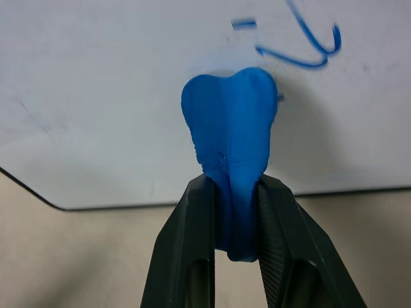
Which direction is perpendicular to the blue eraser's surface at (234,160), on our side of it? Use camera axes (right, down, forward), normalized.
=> (-0.26, -0.14, -0.96)
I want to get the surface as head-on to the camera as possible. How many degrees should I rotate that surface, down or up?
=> turn it 7° down
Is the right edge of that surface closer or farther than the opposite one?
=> closer
